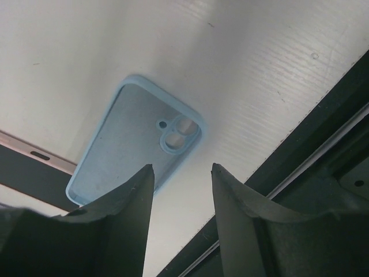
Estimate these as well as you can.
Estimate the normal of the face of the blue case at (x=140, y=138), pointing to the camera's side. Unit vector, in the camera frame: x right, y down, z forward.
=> x=-0.18, y=0.54, z=-0.82
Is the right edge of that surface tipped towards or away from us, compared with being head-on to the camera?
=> Towards.
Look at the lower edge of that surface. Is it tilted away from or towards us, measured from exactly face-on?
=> Away.
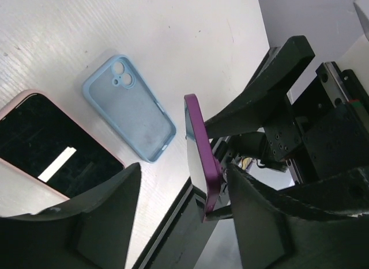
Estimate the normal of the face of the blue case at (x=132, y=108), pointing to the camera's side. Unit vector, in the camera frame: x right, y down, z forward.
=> x=0.74, y=0.14, z=-0.66
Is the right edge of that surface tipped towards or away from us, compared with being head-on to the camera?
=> Away.
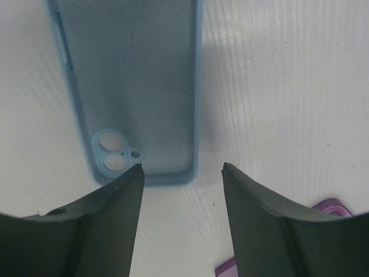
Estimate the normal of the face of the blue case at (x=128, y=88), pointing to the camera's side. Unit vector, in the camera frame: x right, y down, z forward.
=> x=0.05, y=0.49, z=-0.87
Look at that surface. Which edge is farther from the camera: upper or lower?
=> Lower.
